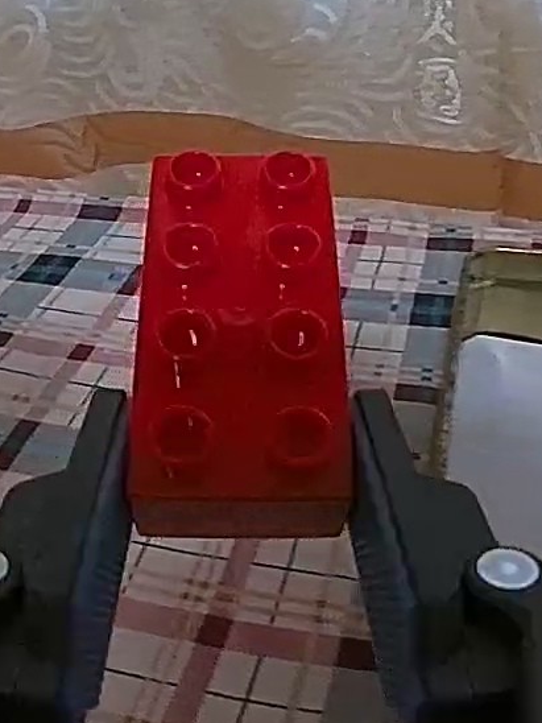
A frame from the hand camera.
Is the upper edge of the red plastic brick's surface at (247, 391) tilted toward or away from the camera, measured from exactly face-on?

Away from the camera.

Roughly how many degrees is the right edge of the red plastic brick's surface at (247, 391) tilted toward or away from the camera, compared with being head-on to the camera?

4 degrees away from the camera.

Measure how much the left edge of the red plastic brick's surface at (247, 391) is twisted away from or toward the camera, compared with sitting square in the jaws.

3 degrees toward the camera.

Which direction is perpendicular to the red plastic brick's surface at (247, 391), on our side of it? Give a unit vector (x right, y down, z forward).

[0.09, -0.54, -0.84]

